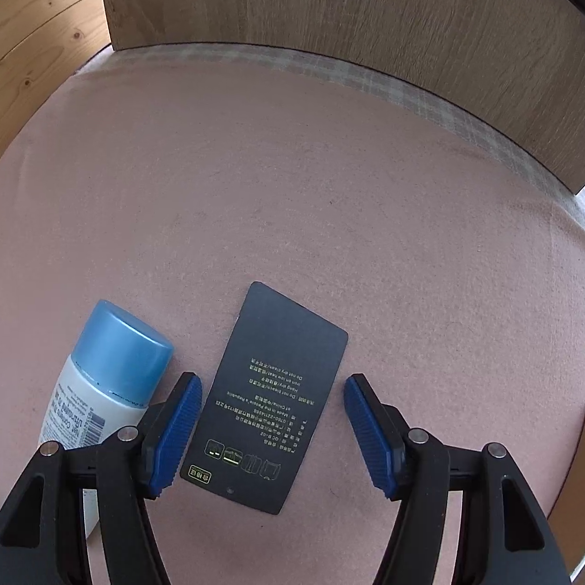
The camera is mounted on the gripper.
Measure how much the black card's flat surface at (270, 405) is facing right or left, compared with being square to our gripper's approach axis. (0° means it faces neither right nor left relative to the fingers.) 0°.
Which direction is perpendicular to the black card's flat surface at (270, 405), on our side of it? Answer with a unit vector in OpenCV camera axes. (0.08, -0.25, -0.96)
